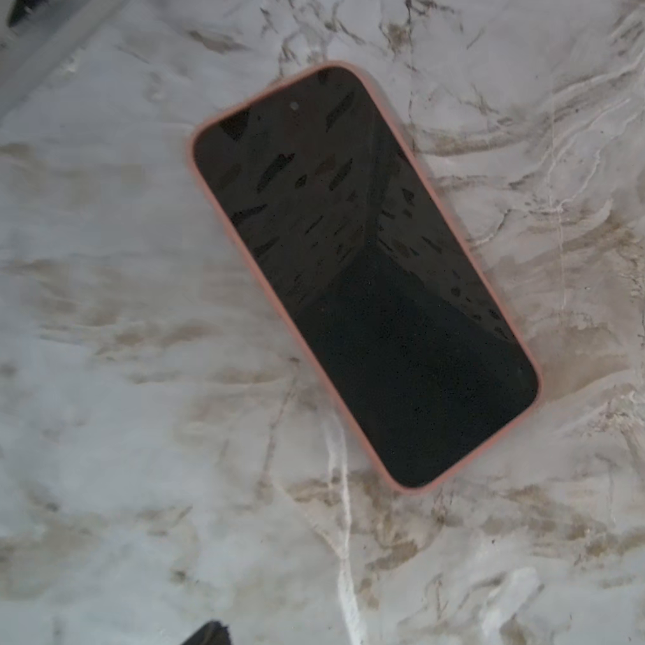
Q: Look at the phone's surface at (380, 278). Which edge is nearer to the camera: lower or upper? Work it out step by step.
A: Normal (right, down, forward): (-0.07, -0.23, -0.97)
Result: Lower.
